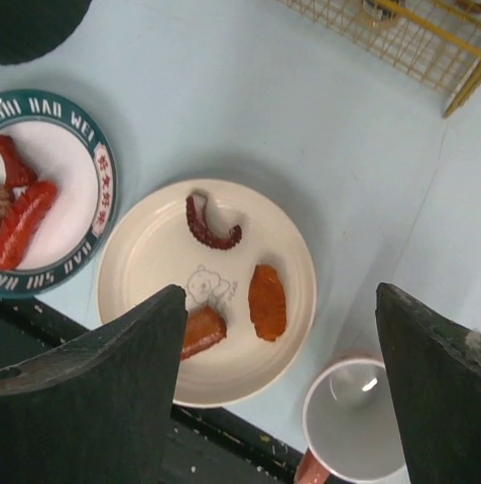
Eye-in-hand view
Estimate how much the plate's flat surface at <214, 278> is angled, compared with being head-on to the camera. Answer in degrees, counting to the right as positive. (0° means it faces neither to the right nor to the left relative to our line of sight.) -15
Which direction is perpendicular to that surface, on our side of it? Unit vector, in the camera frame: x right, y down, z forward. x=-0.21, y=-0.08, z=-0.97
